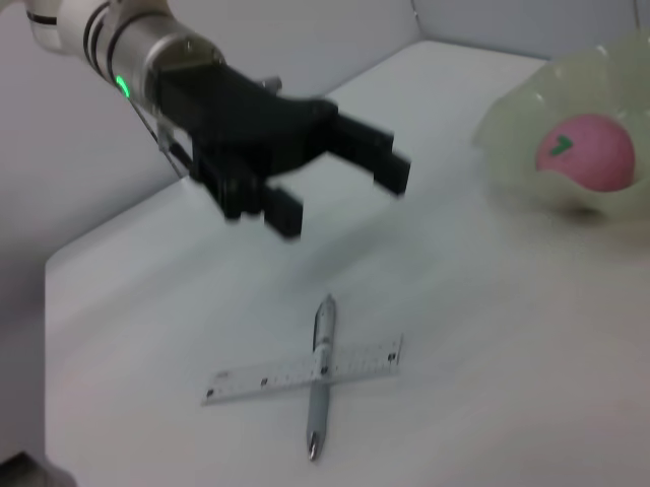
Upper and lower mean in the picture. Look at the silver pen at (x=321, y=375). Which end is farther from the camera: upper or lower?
upper
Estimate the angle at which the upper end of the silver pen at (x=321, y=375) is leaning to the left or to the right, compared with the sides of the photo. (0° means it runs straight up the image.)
right by 4°
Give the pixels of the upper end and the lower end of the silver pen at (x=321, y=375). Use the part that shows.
(x=327, y=295) and (x=314, y=461)
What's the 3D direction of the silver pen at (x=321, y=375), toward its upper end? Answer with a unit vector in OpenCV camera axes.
x=0.06, y=-0.62, z=0.78
